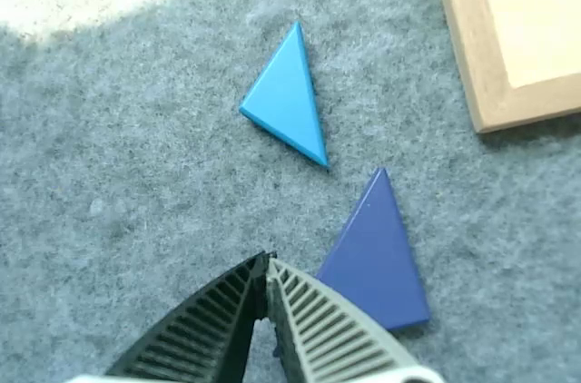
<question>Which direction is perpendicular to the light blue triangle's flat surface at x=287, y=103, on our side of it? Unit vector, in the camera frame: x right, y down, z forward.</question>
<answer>x=-0.19, y=-0.09, z=-0.98</answer>
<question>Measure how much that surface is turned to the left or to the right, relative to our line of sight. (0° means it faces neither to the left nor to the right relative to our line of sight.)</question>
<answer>left by 12°</answer>
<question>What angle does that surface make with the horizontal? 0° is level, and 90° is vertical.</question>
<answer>1°</answer>
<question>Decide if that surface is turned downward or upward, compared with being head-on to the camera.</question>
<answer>up</answer>
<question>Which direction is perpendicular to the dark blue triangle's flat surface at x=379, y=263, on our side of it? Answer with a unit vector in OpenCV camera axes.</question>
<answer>x=-0.19, y=-0.10, z=-0.98</answer>
